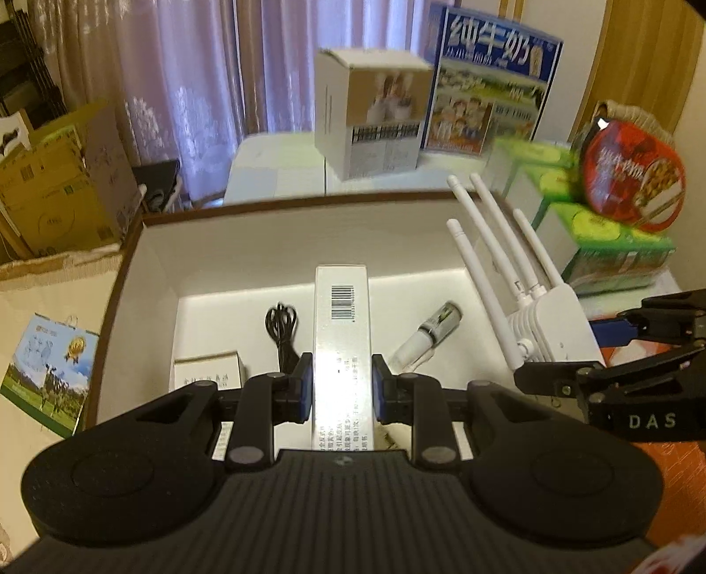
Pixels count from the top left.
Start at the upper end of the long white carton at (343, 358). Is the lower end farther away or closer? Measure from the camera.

closer

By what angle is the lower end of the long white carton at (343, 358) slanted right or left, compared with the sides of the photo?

0 deg

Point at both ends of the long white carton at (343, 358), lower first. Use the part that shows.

(343, 450) and (344, 265)

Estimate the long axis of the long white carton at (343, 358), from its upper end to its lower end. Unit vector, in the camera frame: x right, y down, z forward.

(0.01, 0.88, -0.48)

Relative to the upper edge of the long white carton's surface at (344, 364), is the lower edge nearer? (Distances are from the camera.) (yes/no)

yes

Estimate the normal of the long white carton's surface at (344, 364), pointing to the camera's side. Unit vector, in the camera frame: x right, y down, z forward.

(0.02, -0.48, -0.88)

